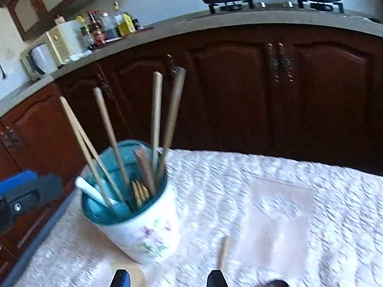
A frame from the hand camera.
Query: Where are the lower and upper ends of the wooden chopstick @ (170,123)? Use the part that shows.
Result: (159,180) and (182,67)
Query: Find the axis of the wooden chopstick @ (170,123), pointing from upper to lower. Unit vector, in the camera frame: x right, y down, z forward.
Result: (-0.23, 0.84, 0.49)
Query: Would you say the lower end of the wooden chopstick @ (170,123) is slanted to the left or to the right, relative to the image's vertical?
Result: left
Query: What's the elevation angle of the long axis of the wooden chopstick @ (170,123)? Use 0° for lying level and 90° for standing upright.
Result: 64°
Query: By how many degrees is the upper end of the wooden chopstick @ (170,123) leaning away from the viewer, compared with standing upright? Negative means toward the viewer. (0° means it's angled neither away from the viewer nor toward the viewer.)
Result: -6
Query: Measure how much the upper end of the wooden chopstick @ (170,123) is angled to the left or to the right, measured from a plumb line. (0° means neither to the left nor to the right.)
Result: right by 26°
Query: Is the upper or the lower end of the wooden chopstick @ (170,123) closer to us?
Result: upper
